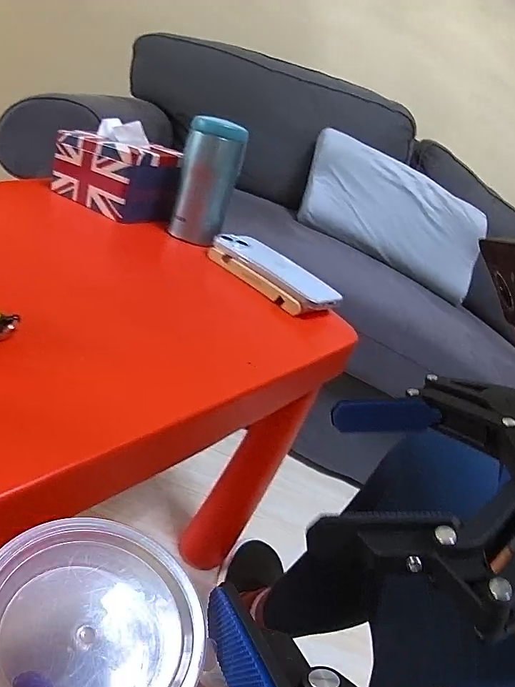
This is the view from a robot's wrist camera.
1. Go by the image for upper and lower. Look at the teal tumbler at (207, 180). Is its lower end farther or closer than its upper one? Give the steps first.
Ends: lower (190, 243); upper (224, 119)
Axis, upper to lower (right, down, forward): (-0.37, 0.82, 0.44)
Result: farther
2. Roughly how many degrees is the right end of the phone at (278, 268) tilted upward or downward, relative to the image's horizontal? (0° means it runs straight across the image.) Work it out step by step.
Ends: right (337, 306); left (217, 234)
Result: down by 31 degrees
